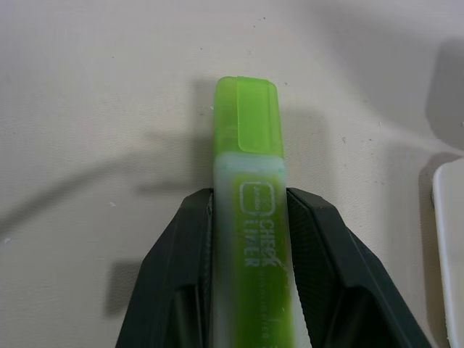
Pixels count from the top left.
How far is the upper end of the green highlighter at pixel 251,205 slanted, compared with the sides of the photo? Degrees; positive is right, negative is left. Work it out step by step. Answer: Ends: upper 247,76; lower 256,347
Result: -2
